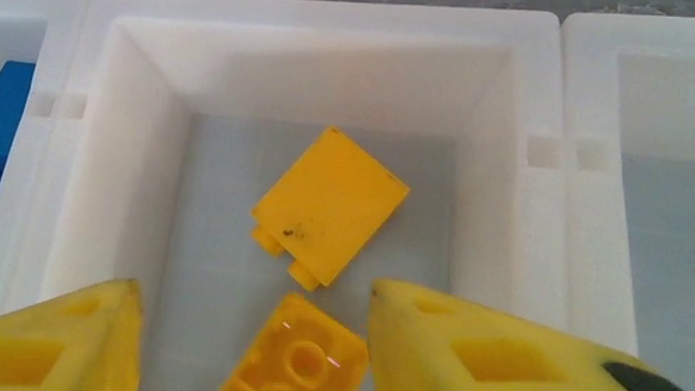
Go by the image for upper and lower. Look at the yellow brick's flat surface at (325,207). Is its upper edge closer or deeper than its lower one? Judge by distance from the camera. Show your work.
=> Normal (right, down, forward): (-0.07, -0.21, -0.97)
Result: Deeper
